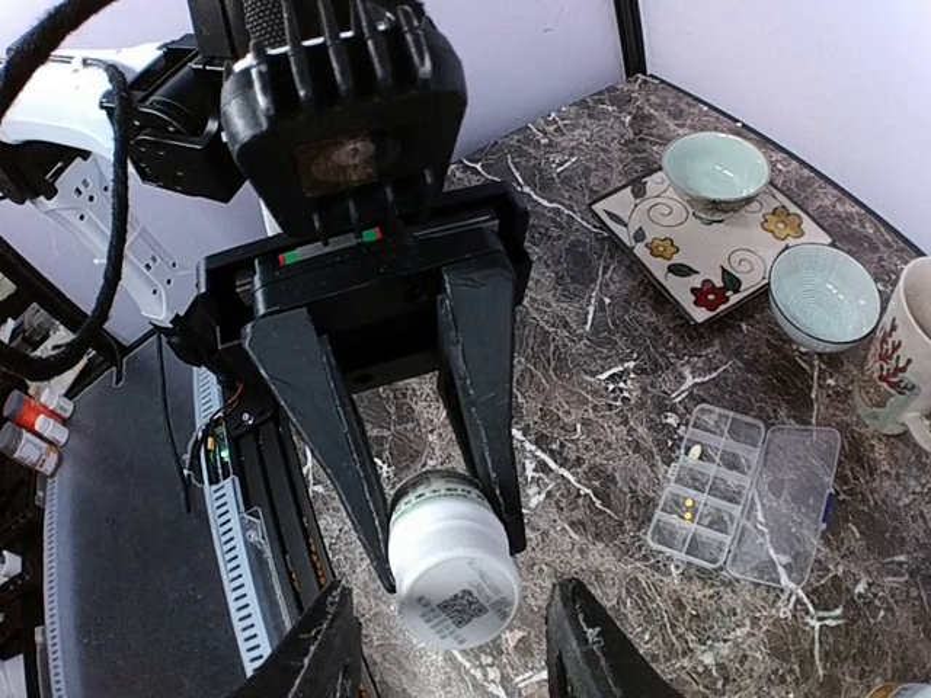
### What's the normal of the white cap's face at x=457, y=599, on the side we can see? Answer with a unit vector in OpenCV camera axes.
(0.12, 0.13, -0.99)

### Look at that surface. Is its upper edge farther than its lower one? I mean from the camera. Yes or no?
No.

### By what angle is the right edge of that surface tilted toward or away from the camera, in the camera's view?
Away from the camera by 7°.

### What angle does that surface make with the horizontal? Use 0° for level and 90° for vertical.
47°.

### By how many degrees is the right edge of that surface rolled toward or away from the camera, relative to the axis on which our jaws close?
Away from the camera by 5°.

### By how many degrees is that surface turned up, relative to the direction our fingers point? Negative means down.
18

